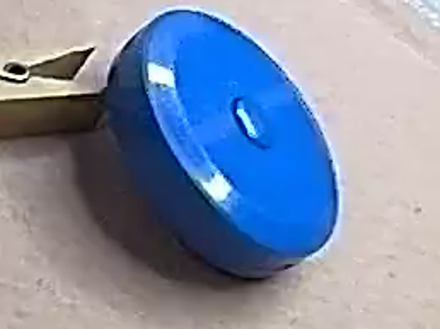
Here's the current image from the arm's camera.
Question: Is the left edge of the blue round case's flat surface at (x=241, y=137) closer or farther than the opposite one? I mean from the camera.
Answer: closer

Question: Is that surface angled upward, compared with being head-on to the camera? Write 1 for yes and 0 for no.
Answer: 1

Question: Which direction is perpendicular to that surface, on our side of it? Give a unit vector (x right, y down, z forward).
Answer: x=0.66, y=-0.45, z=-0.60

